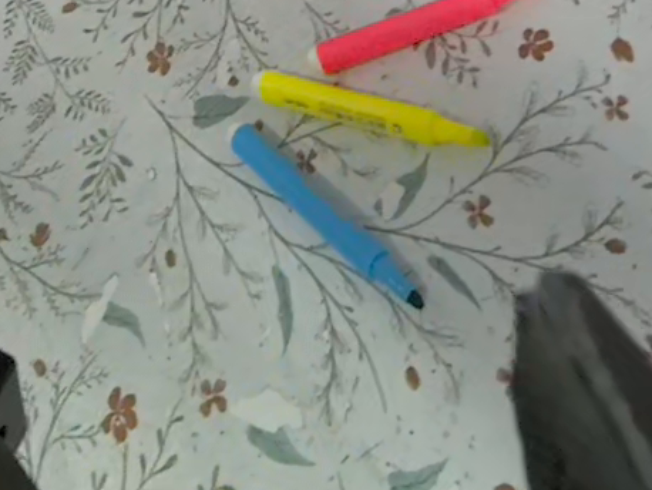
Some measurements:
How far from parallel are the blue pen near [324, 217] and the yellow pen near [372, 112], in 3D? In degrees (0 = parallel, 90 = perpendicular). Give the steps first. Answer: Ends: right [422, 307]; left [233, 133]
Axis, left to right (right, down, forward): (0.71, 0.57, -0.42)
Other ends: right [491, 143]; left [258, 83]
Other axis, left to right: (0.90, 0.25, -0.35)
Result: 22 degrees
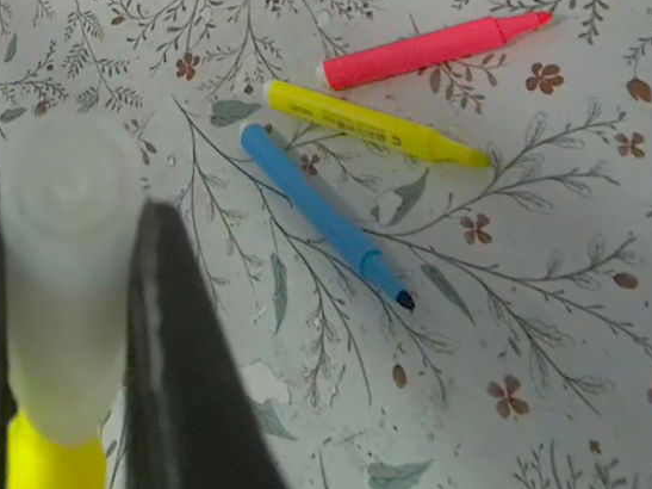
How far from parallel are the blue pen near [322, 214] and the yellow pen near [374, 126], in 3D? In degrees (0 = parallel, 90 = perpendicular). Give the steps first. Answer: Ends: upper [243, 129]; lower [412, 309]
Axis, lower to upper (right, down, forward): (-0.62, -0.59, 0.52)
Other ends: right [491, 165]; left [268, 91]
Other axis, left to right: (0.85, 0.30, -0.44)
Result: 22 degrees
